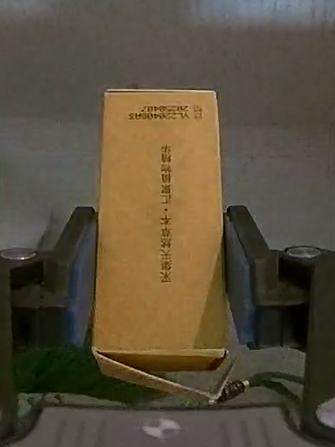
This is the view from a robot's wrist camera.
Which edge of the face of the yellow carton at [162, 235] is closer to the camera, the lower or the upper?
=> Lower
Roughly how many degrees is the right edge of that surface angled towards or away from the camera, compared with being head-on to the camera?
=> Towards by 2 degrees
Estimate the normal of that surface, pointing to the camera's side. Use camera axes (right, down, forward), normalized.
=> [-0.02, -0.41, -0.91]
